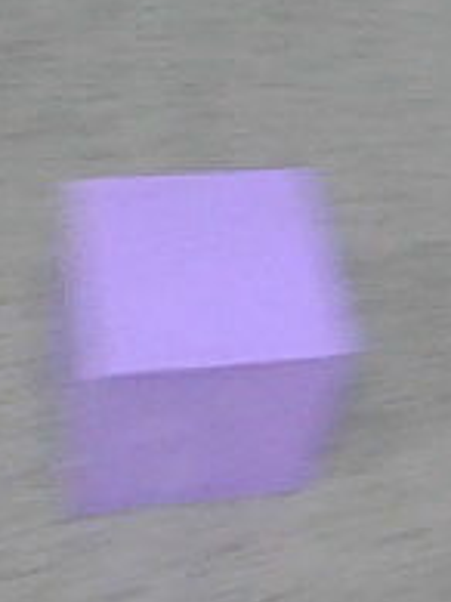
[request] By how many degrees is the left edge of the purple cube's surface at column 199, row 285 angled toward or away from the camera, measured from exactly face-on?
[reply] toward by 6 deg
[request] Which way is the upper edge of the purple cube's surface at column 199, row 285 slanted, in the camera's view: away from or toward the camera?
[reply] away
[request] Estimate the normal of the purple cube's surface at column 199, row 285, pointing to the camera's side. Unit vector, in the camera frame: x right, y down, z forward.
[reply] [0.10, -0.64, -0.76]
